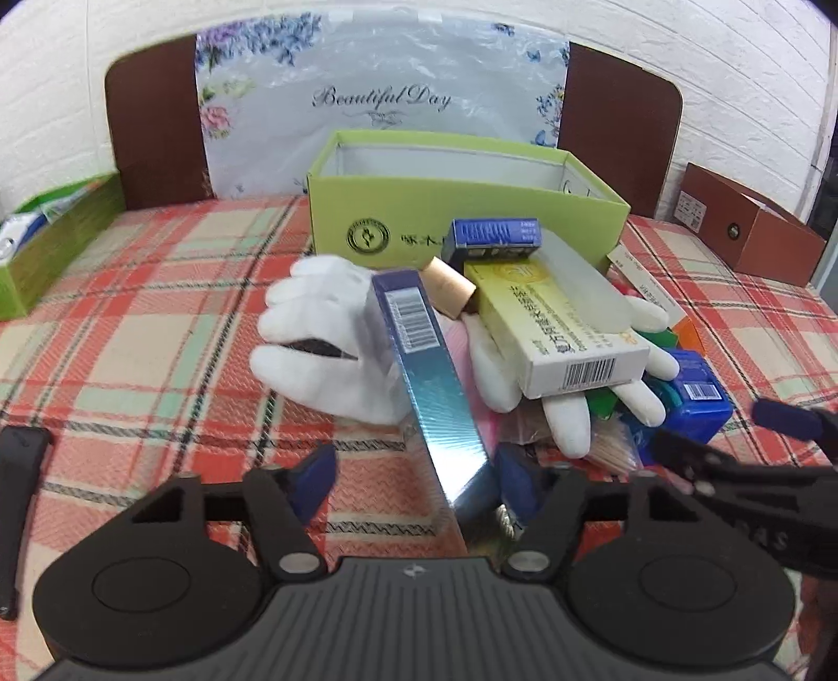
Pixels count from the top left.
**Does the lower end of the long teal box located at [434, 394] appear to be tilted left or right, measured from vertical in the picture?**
right

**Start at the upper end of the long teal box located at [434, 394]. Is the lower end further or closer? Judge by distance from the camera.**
closer

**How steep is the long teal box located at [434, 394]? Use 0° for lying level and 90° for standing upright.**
22°

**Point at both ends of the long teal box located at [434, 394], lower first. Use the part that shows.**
[480, 519] and [387, 269]

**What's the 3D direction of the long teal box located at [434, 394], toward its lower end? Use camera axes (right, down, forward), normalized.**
(0.33, 0.87, -0.36)

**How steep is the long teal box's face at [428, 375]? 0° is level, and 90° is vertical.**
24°

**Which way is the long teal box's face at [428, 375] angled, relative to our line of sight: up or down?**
up

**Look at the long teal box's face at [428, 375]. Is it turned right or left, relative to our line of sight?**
right

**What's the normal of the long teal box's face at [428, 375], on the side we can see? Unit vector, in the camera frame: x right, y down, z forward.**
(0.18, -0.40, -0.90)

